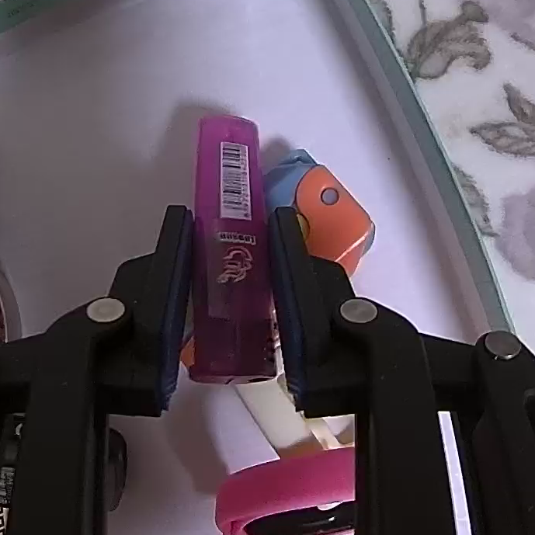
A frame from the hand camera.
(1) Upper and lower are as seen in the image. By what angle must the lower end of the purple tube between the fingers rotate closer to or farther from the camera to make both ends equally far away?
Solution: turn it 22 degrees farther from the camera
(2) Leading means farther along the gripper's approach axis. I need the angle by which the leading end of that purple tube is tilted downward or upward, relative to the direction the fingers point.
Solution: 36 degrees upward
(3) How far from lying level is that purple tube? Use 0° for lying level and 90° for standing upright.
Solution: 17 degrees
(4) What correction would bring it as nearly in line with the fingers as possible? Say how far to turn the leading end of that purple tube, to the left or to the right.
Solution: 0 degrees
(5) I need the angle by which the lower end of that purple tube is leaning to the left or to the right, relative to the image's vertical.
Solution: 0 degrees
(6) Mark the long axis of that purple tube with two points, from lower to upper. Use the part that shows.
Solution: 231,383 and 230,116
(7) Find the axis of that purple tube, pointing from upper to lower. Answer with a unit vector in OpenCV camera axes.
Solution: x=0.04, y=0.95, z=-0.32
